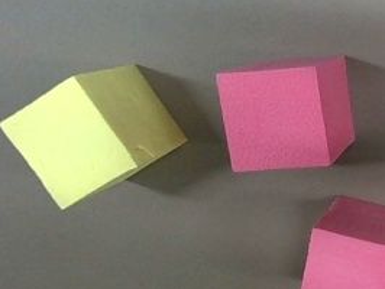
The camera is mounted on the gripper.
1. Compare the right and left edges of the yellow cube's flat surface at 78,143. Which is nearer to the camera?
Right
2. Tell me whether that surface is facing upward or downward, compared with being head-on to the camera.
Down
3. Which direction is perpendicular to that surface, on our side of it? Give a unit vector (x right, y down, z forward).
x=-0.47, y=0.23, z=-0.85
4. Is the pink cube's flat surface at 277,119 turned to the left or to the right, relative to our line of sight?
Left
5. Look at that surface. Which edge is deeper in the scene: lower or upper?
Lower
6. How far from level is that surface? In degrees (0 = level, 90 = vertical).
1°
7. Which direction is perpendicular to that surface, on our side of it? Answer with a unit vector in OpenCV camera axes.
x=-0.47, y=0.26, z=-0.84
